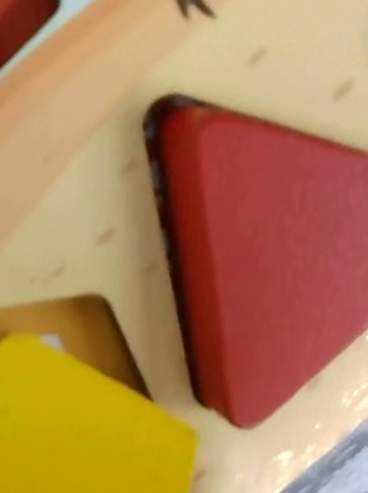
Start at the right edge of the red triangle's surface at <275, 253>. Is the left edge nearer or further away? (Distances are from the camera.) Nearer.
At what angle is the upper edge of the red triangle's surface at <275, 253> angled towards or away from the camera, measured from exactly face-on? Towards by 8 deg.
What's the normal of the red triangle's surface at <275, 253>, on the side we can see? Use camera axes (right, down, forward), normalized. (0.36, 0.11, -0.93)
